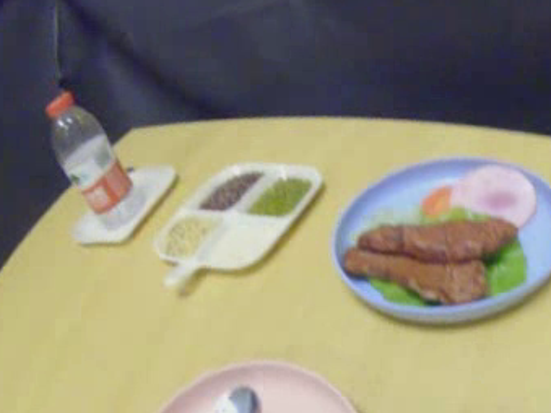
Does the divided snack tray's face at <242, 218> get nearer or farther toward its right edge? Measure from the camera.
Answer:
Nearer.
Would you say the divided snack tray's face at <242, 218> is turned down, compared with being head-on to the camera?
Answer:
No.
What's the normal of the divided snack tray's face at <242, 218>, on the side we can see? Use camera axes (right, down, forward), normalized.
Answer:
[-0.30, -0.73, -0.61]
